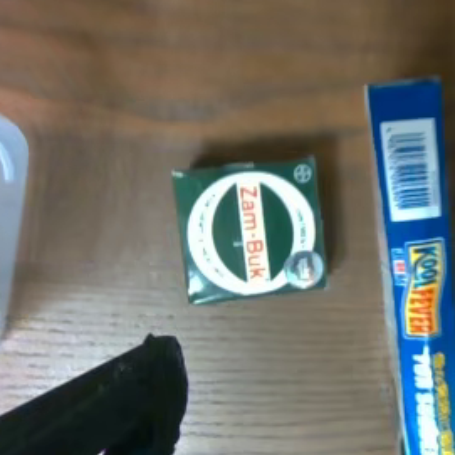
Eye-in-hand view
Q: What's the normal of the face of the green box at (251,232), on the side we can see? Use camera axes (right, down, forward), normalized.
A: x=-0.16, y=0.07, z=-0.98
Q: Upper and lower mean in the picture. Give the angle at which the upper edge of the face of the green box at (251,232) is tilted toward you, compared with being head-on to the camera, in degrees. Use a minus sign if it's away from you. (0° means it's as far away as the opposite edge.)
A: 5
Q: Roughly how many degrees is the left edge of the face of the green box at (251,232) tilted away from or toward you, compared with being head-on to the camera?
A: 7° away from me.
